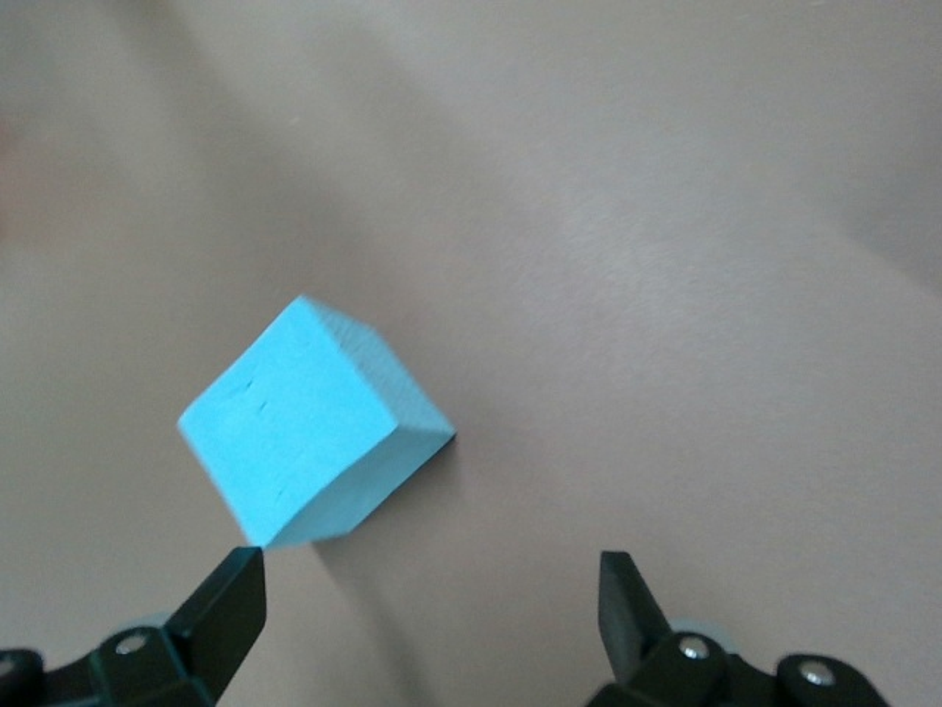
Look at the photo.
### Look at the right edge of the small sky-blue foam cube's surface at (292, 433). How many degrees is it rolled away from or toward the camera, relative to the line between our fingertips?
Toward by 15 degrees

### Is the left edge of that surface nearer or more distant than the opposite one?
More distant

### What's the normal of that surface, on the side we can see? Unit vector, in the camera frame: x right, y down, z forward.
(-0.27, -0.20, -0.94)

